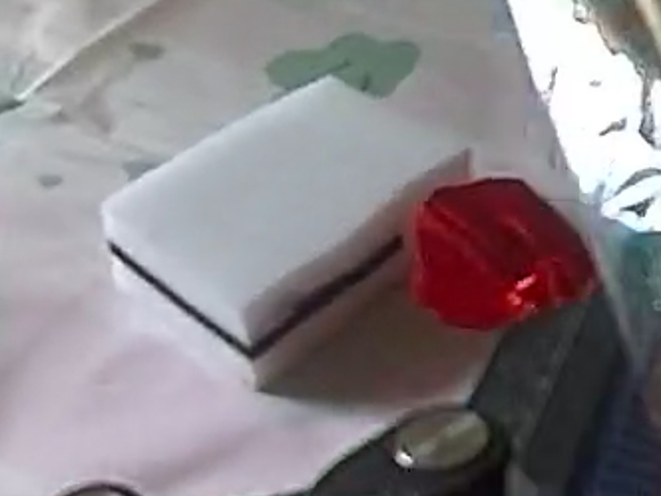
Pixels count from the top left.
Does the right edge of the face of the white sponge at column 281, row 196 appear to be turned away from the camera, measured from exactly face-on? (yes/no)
No
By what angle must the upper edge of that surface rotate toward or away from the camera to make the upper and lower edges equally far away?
Turn it 51 degrees toward the camera
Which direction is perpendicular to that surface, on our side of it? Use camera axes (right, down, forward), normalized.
[-0.09, -0.74, -0.66]
